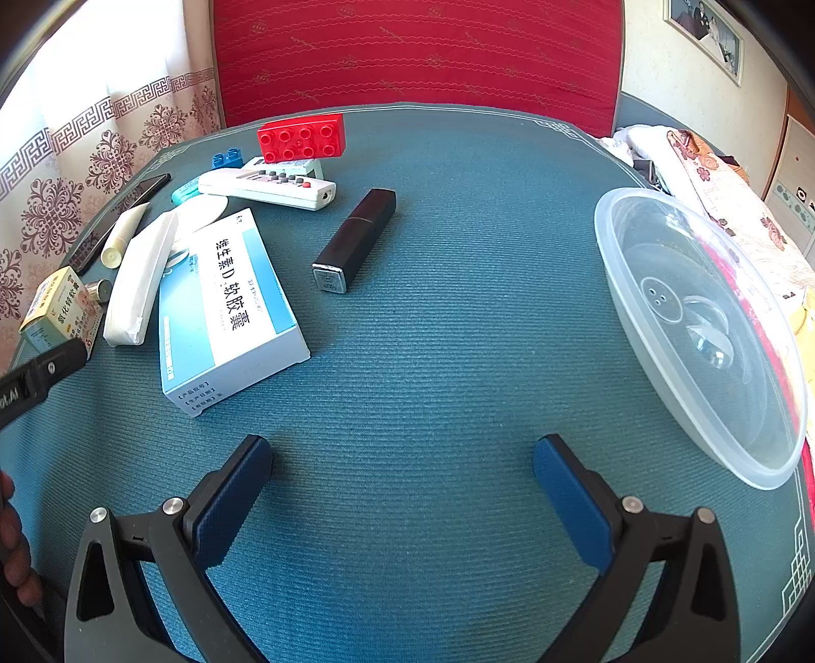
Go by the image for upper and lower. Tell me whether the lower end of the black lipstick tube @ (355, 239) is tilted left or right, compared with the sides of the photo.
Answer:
left
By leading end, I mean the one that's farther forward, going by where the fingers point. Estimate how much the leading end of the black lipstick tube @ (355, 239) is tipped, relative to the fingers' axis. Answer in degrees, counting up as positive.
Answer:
42
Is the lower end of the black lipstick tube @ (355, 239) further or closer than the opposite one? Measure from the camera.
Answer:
closer
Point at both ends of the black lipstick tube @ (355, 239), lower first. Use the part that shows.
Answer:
(322, 291) and (390, 188)
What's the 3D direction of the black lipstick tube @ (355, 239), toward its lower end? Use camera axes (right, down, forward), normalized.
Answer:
x=-0.27, y=0.77, z=-0.58
